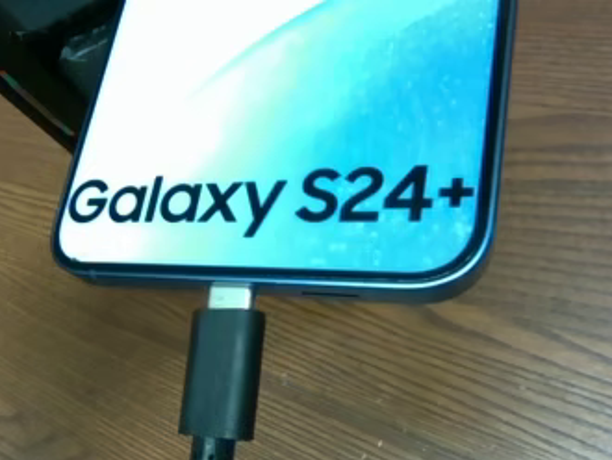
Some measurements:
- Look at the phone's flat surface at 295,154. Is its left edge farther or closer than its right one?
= Farther.
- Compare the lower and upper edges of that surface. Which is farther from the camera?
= The upper edge.
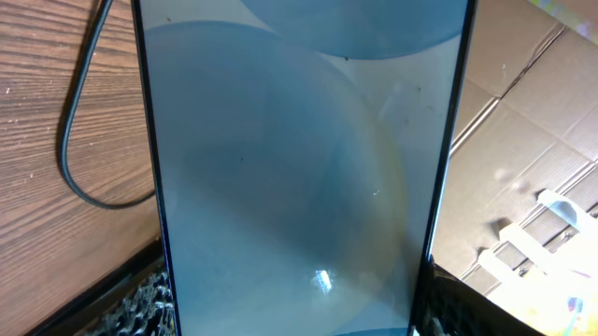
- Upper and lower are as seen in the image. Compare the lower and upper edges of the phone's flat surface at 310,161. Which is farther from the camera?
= The lower edge.
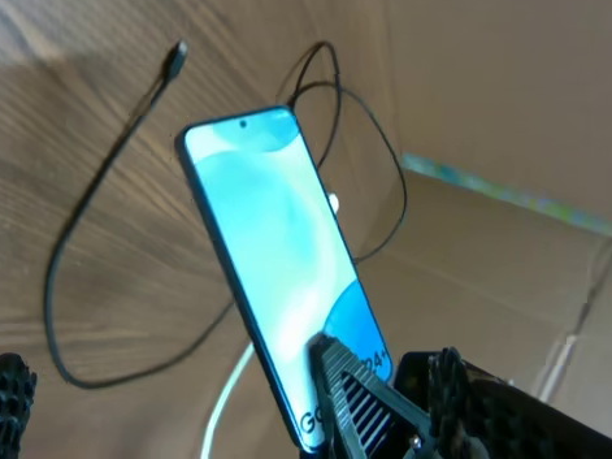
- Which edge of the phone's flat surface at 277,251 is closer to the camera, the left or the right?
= The left edge.
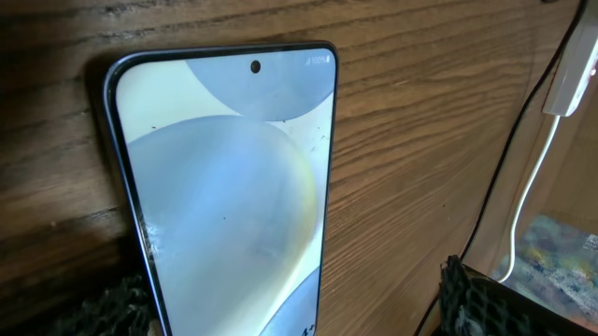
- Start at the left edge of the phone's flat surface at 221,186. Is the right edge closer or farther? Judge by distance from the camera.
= Farther.
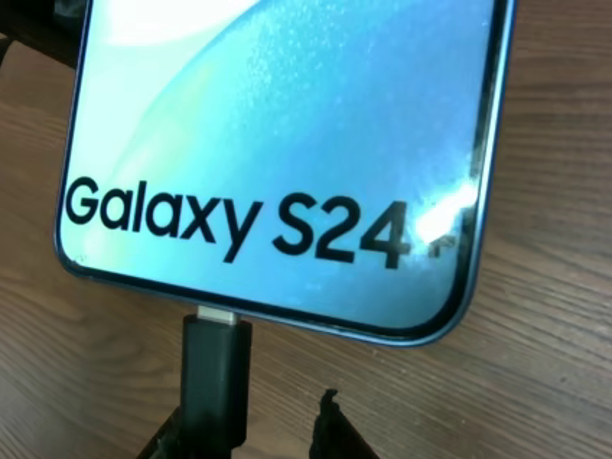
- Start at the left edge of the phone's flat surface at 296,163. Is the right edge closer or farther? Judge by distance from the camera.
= Closer.
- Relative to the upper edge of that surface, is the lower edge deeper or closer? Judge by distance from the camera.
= Closer.
